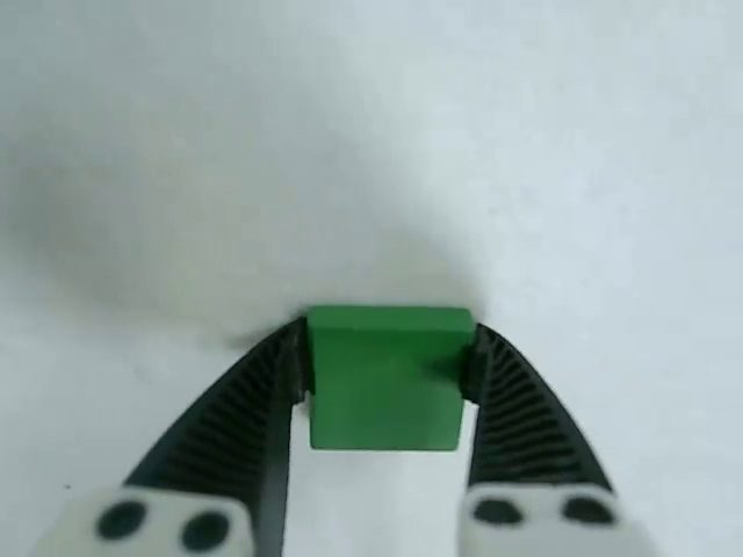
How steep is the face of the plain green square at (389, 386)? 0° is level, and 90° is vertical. 3°
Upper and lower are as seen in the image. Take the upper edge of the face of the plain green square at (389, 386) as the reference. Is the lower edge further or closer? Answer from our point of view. further
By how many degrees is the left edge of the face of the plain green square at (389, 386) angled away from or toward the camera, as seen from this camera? 3° toward the camera
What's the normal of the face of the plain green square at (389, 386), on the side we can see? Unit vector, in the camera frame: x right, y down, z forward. (0.02, 0.47, -0.88)
